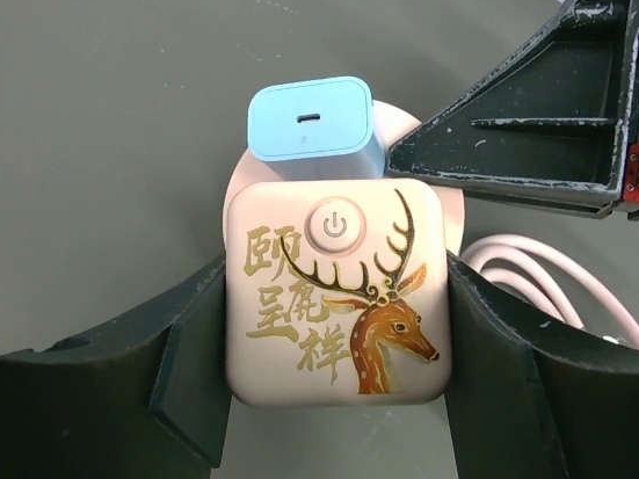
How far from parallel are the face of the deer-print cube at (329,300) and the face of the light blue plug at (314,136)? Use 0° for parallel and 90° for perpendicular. 12°.
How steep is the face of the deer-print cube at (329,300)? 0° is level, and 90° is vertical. 20°.
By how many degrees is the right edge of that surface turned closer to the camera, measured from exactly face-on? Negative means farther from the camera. 2
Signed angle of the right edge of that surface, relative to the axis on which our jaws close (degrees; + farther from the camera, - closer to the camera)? 0
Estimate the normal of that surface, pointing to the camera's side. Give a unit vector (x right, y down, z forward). x=-0.06, y=-0.18, z=-0.98
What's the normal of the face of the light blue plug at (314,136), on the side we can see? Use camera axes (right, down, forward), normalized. x=-0.26, y=-0.25, z=-0.93
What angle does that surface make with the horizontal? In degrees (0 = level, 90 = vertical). 29°.
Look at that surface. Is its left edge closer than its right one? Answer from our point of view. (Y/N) N
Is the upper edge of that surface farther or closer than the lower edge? Farther.
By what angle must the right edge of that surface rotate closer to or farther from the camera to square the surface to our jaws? Turn it 12° farther from the camera.
